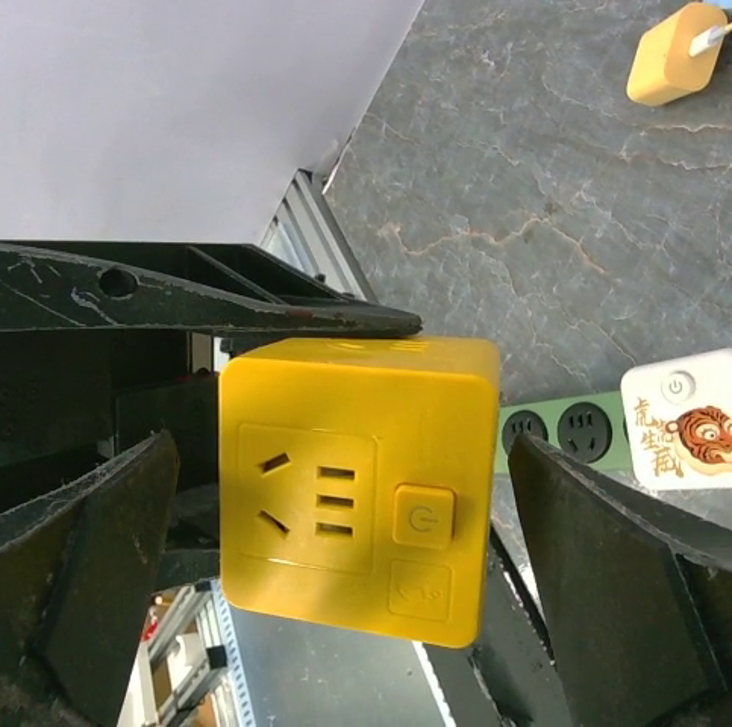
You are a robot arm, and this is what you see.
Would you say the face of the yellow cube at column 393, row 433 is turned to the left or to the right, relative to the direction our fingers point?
left
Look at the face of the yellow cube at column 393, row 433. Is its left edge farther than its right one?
yes
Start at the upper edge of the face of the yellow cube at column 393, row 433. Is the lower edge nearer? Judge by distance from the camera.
no
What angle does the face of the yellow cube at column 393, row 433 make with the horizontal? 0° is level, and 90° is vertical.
43 degrees
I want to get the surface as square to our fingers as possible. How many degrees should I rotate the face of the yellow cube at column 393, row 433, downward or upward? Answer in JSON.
{"turn": "down", "degrees": 42}
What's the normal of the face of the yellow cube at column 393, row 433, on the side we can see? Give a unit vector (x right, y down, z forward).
(-0.21, 0.13, -0.97)
